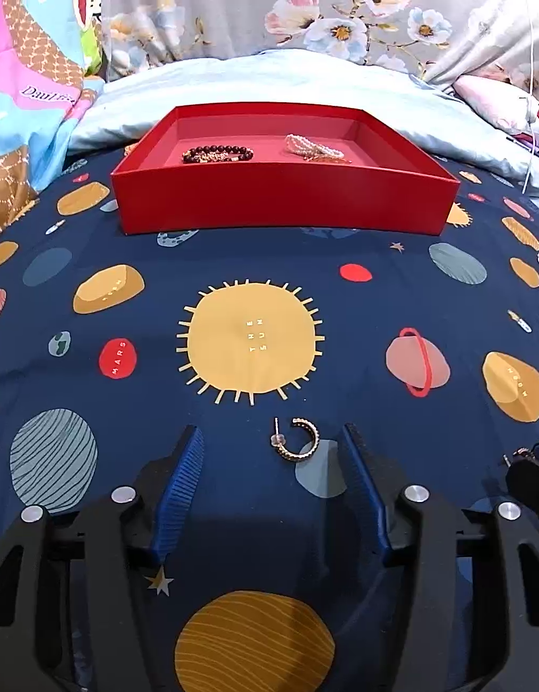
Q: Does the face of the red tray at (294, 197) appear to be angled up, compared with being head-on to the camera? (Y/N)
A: N
